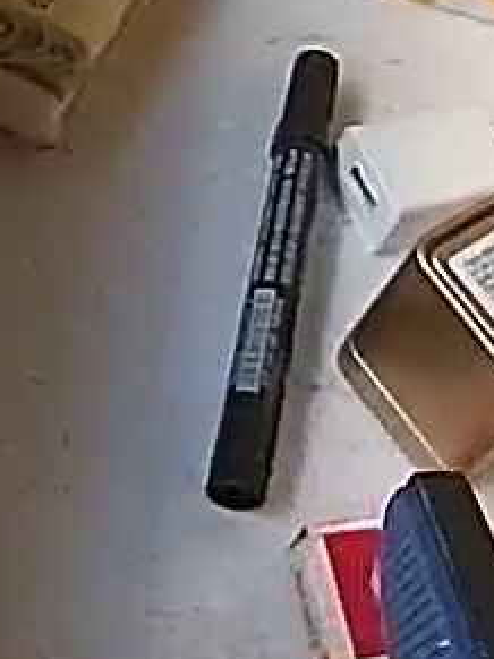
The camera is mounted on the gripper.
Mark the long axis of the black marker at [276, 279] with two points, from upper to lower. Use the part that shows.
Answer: [318, 50] and [231, 508]
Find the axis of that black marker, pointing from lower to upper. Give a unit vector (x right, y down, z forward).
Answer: [0.17, -0.83, 0.53]
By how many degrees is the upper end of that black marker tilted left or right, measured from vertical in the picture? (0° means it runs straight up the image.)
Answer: 11° right
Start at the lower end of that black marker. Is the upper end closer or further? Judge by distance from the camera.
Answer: further
